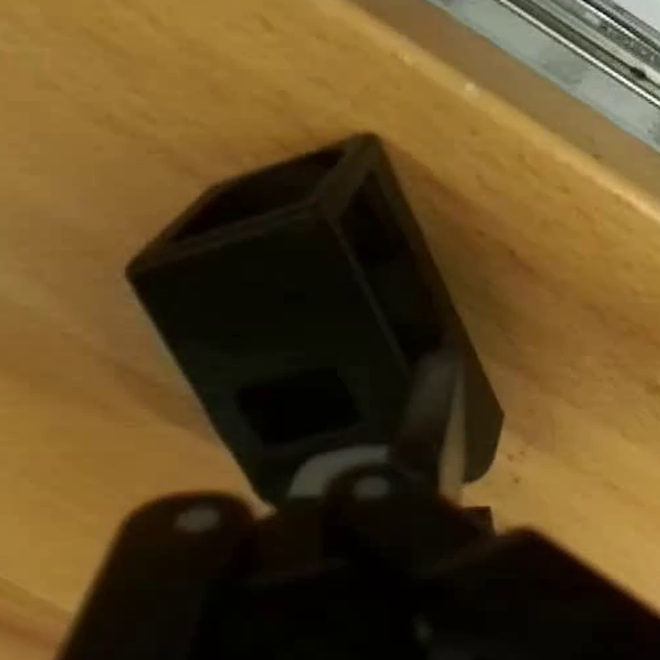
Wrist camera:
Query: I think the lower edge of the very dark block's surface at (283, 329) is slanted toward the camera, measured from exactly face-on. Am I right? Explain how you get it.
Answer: Normal (right, down, forward): [-0.24, 0.47, -0.85]
Result: no
